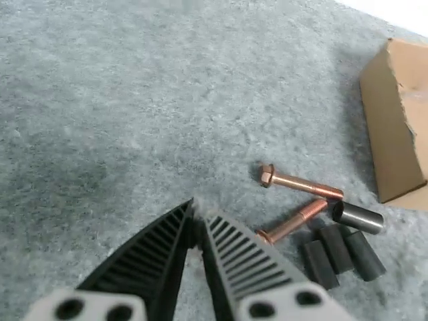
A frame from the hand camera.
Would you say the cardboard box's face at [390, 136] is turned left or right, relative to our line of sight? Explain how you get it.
Normal (right, down, forward): x=-0.98, y=-0.15, z=-0.10
Result: left
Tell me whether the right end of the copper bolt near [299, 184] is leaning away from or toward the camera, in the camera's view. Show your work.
Ends: right [343, 196]; left [259, 173]
Axis, left to right (right, down, forward): x=0.95, y=0.26, z=0.17
Result: away
